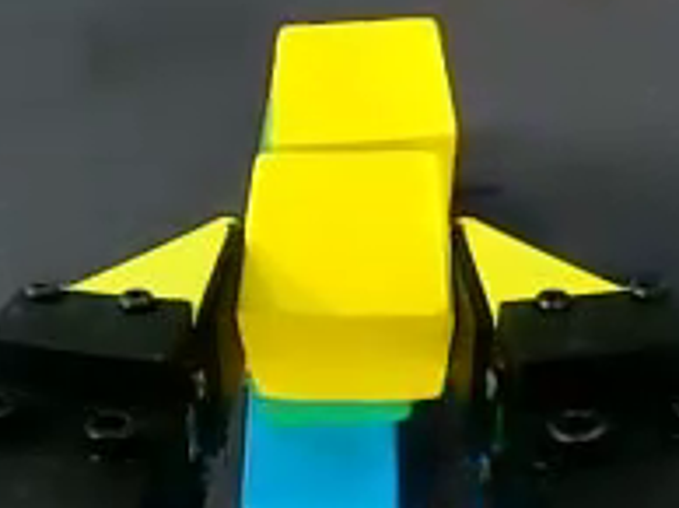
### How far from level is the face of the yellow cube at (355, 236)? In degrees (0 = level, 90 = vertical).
5°

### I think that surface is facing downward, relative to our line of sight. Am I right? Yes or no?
No

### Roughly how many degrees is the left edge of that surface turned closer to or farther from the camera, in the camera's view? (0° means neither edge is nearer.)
Farther from the camera by 6°

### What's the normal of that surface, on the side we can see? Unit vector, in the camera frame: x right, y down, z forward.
(-0.09, -0.62, -0.78)

